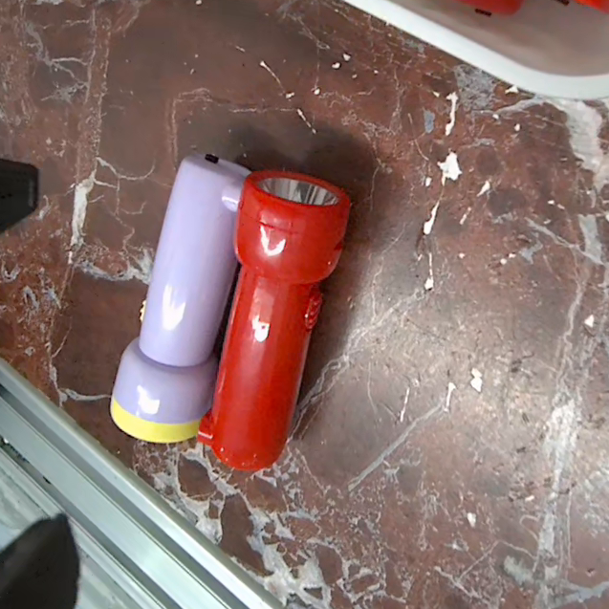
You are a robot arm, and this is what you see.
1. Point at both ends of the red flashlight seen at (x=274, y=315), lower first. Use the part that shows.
(x=243, y=469) and (x=302, y=175)
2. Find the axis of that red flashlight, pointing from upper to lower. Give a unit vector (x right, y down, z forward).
x=-0.19, y=0.85, z=0.49
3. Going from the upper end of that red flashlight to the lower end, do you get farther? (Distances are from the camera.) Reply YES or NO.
YES
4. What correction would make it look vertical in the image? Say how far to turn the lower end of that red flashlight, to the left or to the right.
turn it right by 11 degrees
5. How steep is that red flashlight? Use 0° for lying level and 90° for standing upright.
6 degrees
